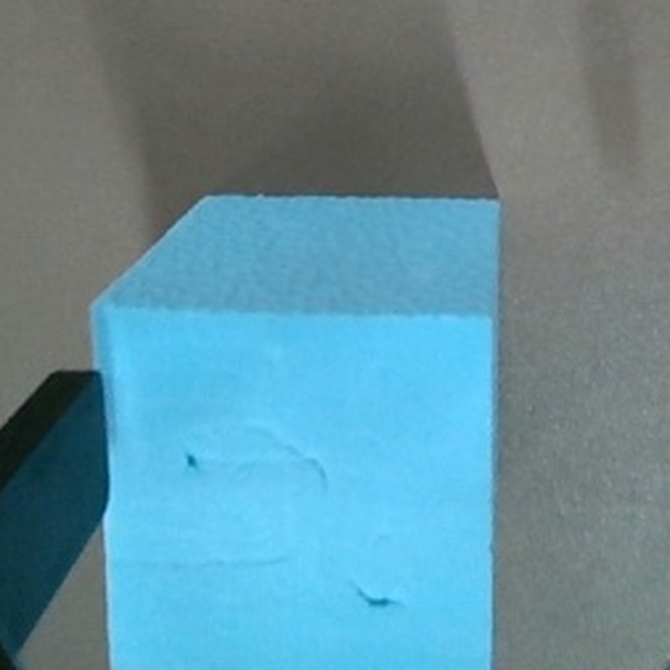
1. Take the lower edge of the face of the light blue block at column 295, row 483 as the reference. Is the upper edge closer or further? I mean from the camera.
Closer
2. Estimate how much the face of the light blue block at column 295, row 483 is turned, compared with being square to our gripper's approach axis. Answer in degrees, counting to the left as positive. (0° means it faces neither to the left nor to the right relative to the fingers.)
2
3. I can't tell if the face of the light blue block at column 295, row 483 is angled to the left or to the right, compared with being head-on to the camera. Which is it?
Left
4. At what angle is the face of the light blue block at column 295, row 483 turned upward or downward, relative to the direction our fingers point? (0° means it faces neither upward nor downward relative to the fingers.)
3 degrees down
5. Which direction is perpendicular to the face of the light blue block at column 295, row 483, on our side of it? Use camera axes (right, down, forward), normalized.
[-0.15, 0.40, -0.90]
